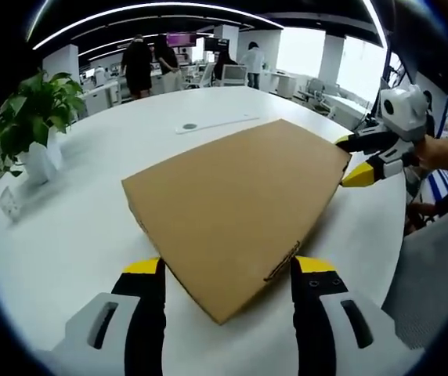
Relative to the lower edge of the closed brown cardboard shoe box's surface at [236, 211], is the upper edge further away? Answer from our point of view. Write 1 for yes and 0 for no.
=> 1
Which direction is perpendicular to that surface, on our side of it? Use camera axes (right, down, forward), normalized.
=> [0.06, -0.69, -0.72]
